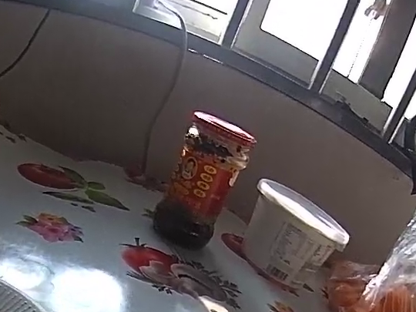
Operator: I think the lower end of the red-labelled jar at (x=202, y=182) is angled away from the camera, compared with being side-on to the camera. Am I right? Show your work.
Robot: Ends: lower (x=176, y=244); upper (x=227, y=121)
Axis, upper to lower (right, down, forward): x=-0.38, y=0.91, z=0.18
Result: yes
